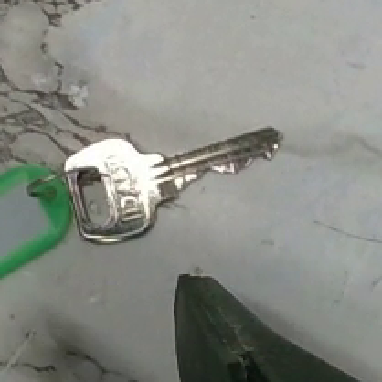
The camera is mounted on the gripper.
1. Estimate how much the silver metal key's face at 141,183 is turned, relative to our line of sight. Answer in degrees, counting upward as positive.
7
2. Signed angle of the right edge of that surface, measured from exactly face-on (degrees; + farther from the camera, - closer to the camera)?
-12
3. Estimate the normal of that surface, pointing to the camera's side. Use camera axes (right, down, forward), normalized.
[-0.13, -0.12, -0.98]
